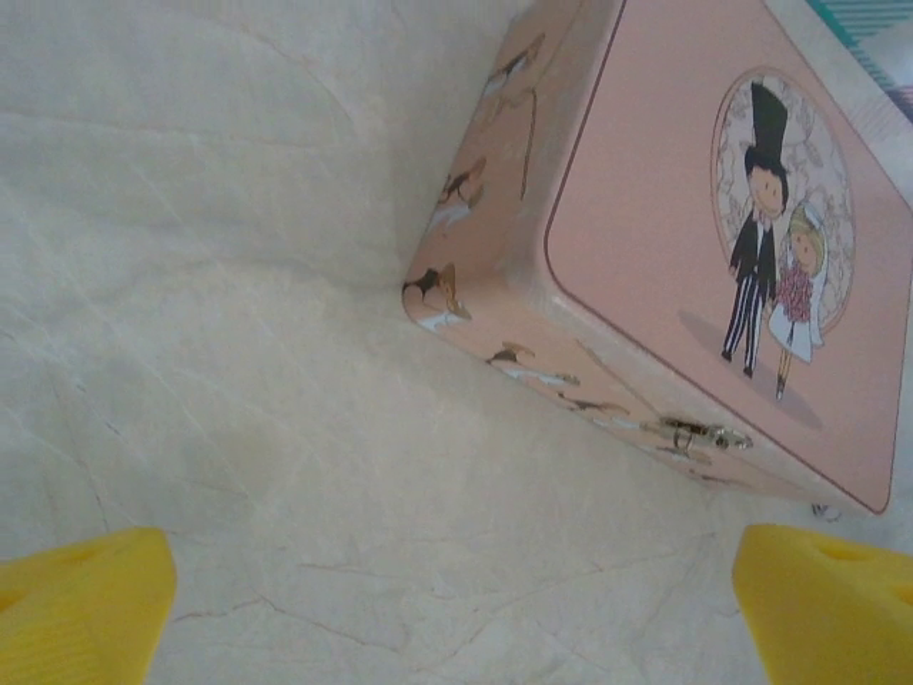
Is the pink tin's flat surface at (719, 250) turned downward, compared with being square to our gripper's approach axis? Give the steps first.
Normal (right, down, forward): (0.54, -0.07, -0.84)
Fingers: (-0.02, -0.44, 0.90)
Result: No
